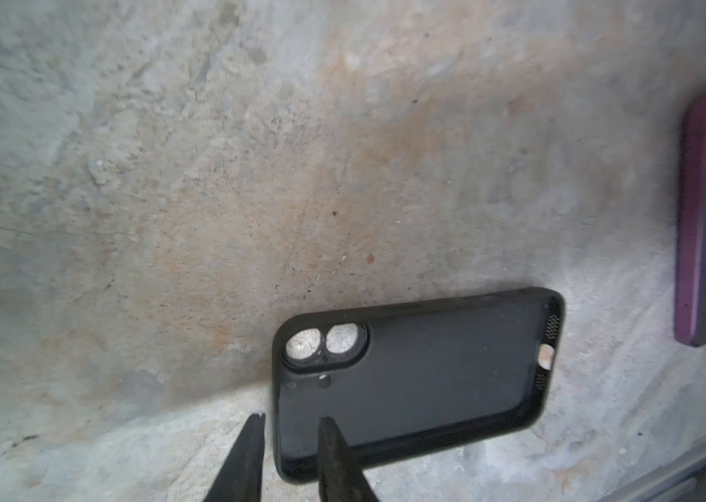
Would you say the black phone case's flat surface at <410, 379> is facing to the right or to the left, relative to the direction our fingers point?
To the right
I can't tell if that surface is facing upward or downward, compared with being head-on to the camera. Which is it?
Downward
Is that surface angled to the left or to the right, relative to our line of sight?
To the right
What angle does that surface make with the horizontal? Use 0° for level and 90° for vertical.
1 degree
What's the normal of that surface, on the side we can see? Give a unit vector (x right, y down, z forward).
x=0.44, y=0.15, z=-0.89
